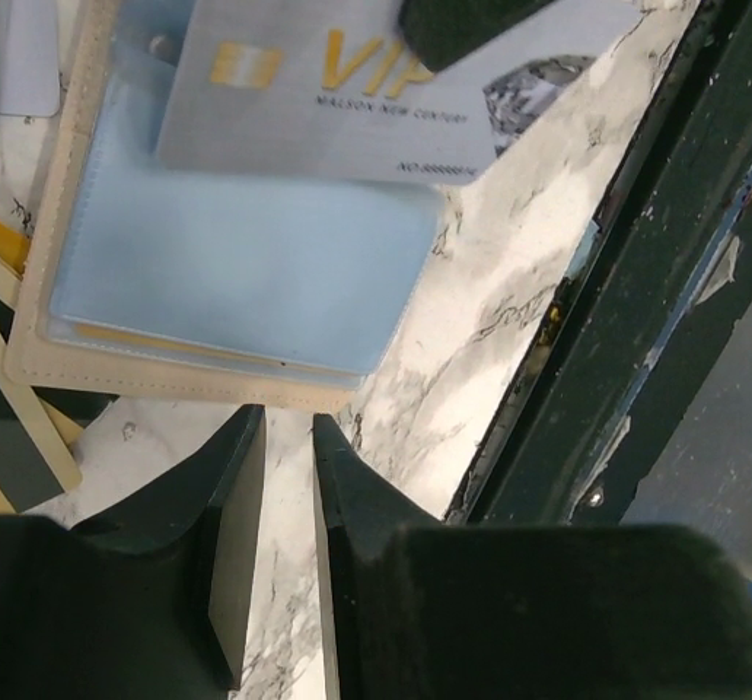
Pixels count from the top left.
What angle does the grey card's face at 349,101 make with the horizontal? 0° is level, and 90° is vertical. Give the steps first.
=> Normal (right, down, forward): (0.26, 0.92, -0.30)
Up: (0.57, 0.38, -0.73)
Result: 45°
